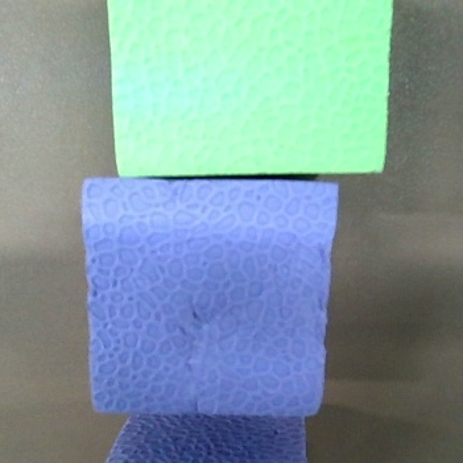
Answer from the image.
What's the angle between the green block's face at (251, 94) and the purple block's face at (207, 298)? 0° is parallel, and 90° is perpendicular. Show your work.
Normal (right, down, forward): [0.01, 0.08, -1.00]
Other normal: [0.01, 0.14, -0.99]
Result: 3°.
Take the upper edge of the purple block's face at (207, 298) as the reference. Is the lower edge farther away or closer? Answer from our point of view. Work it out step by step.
Normal (right, down, forward): [0.01, 0.14, -0.99]
Result: Farther away.
